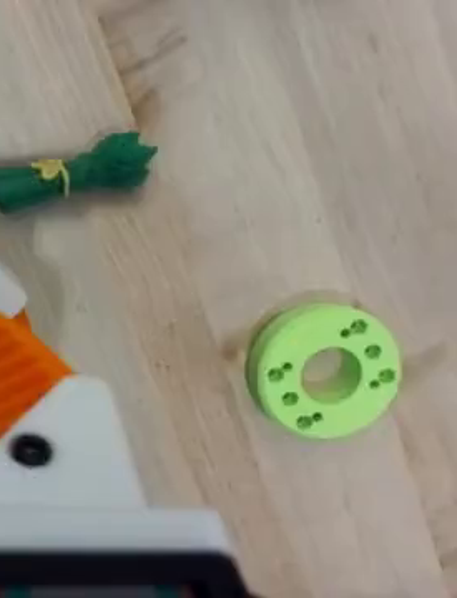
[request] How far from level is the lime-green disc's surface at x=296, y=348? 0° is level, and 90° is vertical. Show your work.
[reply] Normal (right, down, forward): (0.41, 0.19, -0.89)
Up: (0.40, 0.18, -0.90)
Result: 0°
